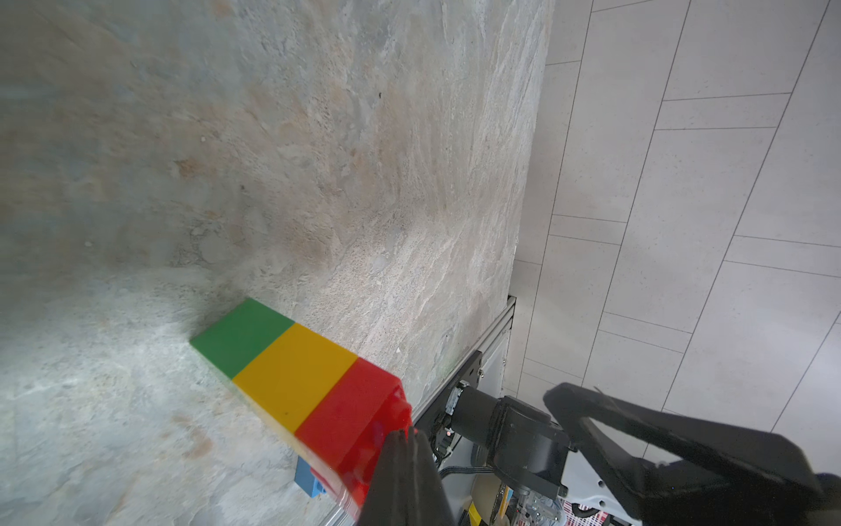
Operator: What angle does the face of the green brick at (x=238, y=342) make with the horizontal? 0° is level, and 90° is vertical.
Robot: 88°
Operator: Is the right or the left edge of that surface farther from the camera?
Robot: The left edge
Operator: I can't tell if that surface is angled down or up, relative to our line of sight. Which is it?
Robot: Up
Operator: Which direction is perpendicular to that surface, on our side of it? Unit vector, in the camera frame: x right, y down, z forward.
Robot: x=-0.11, y=-0.80, z=-0.59
